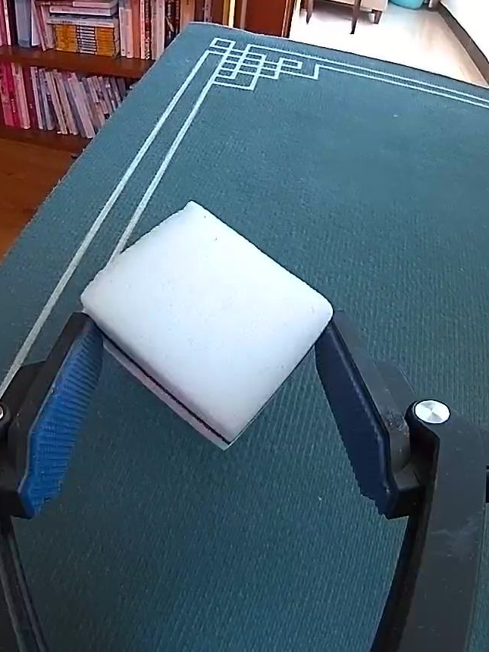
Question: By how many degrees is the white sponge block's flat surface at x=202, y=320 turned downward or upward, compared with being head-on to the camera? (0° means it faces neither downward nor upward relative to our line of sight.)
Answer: Up by 23°.

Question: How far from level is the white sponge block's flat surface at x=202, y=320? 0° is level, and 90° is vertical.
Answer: 10°.

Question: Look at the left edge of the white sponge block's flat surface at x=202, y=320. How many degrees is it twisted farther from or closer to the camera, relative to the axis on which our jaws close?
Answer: Closer by 5°.

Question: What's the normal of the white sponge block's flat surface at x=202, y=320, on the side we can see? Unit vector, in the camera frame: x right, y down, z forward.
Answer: (0.16, -0.38, -0.91)

